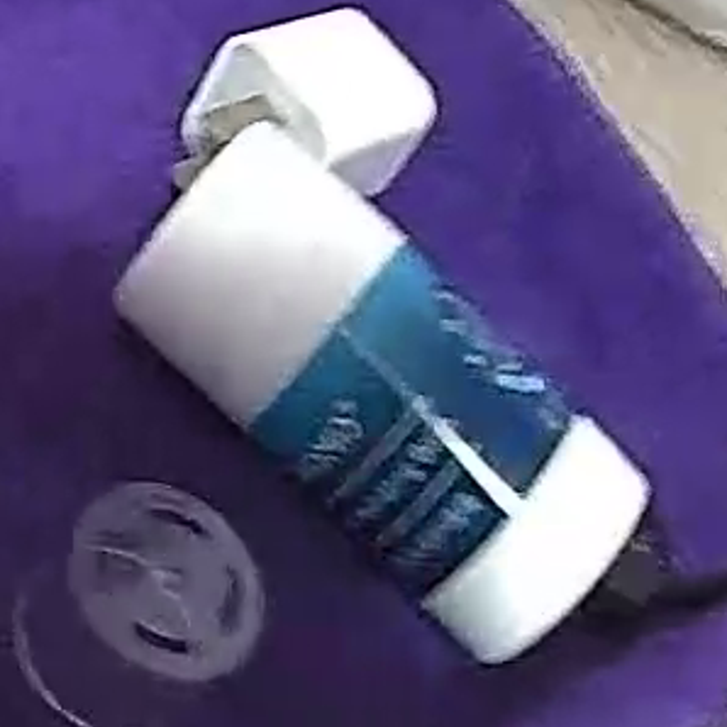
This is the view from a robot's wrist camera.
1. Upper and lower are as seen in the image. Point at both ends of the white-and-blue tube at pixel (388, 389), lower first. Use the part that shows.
(580, 604) and (183, 186)
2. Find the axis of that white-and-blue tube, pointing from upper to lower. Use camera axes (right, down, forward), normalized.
(0.72, 0.70, 0.02)
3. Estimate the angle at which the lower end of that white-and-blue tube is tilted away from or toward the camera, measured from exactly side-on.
2 degrees away
